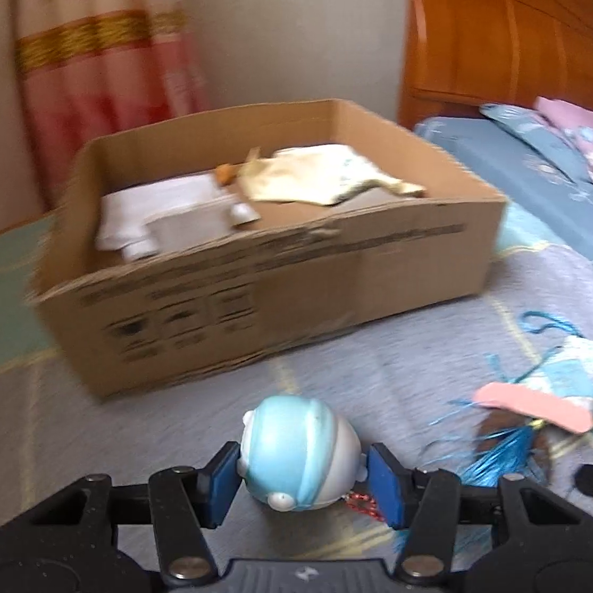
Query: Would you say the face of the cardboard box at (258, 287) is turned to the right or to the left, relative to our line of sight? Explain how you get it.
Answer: Normal (right, down, forward): x=0.35, y=0.62, z=-0.71
Result: Right.
